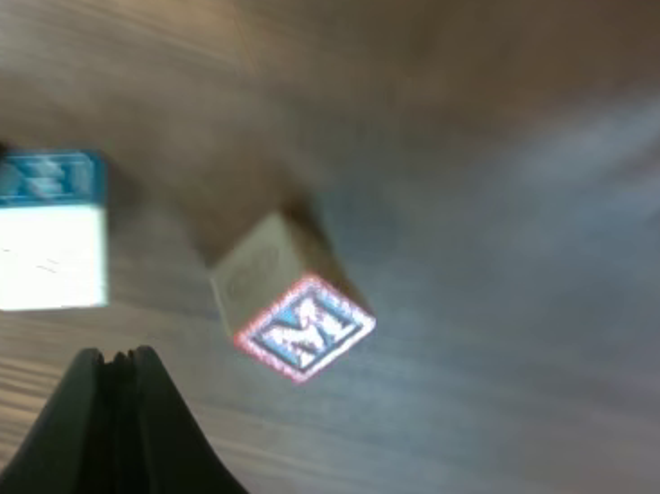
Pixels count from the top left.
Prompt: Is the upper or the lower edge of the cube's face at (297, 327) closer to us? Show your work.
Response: Normal (right, down, forward): x=0.30, y=0.56, z=-0.77
Result: Upper

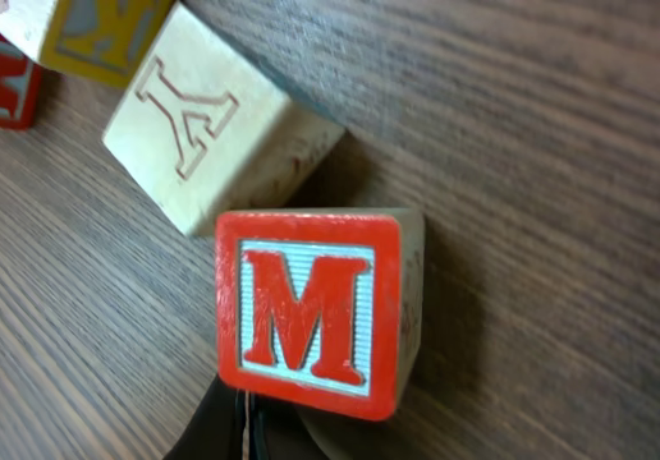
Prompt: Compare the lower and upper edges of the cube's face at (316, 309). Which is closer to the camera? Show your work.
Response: Normal (right, down, forward): x=-0.29, y=0.09, z=-0.95
Result: Upper

